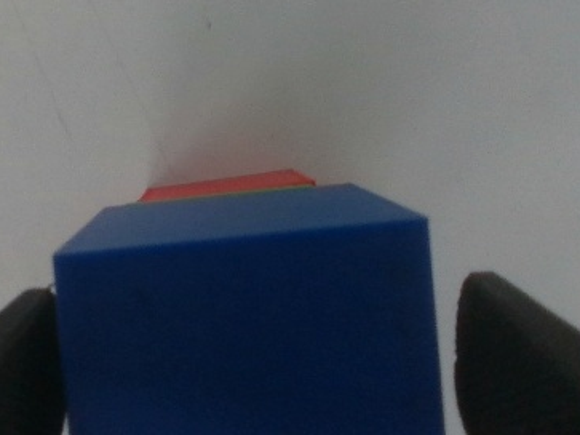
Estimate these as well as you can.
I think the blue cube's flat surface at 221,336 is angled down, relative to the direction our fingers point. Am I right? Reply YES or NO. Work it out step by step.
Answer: Normal (right, down, forward): x=0.07, y=0.07, z=-0.99
Fingers: x=-0.07, y=-0.46, z=0.89
Result: NO
